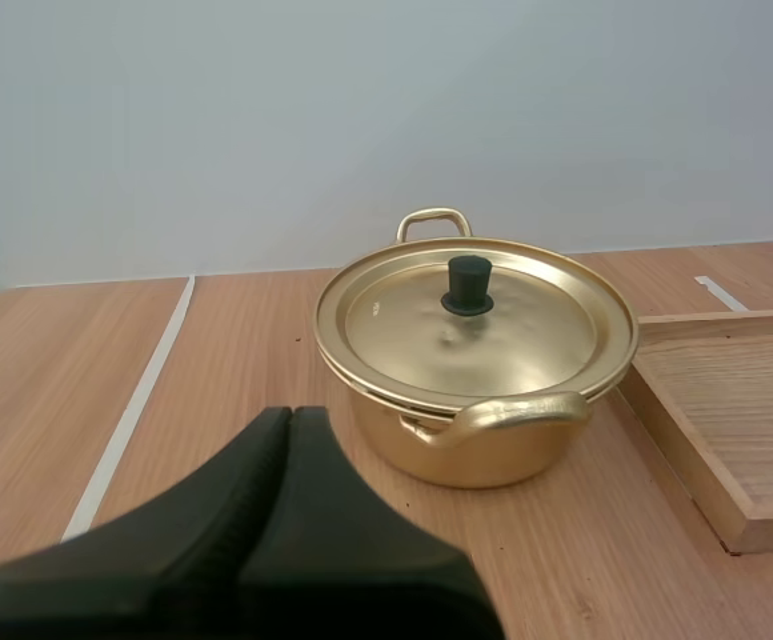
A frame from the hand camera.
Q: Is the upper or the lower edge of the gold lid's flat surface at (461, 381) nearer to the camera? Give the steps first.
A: Normal (right, down, forward): x=-0.02, y=-0.83, z=-0.56
Result: Lower.
